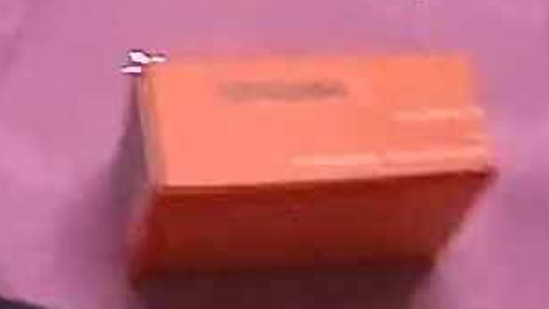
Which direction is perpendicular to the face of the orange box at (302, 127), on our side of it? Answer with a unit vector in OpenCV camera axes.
(0.23, -0.55, -0.80)
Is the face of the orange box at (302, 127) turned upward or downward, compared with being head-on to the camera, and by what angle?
Upward by 36 degrees
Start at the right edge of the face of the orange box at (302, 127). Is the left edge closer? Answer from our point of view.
Yes
